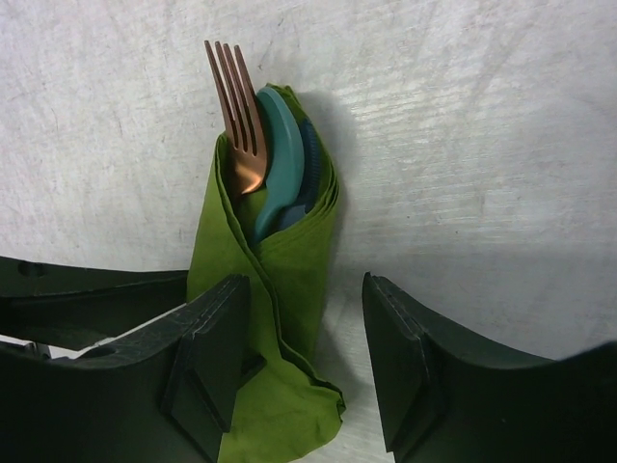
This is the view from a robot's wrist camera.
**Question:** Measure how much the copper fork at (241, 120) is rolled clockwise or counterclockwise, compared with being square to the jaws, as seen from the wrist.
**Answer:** 13 degrees counterclockwise

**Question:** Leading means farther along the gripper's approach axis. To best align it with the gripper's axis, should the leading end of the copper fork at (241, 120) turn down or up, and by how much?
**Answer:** turn it 52 degrees down

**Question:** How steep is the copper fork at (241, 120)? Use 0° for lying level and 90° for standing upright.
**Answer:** 2 degrees

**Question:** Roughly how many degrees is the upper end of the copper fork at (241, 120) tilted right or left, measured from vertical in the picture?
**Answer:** 11 degrees left

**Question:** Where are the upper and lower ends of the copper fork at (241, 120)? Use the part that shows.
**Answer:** (225, 38) and (256, 194)

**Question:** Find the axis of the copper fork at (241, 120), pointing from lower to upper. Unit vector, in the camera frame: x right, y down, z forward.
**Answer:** x=-0.17, y=-0.96, z=-0.21

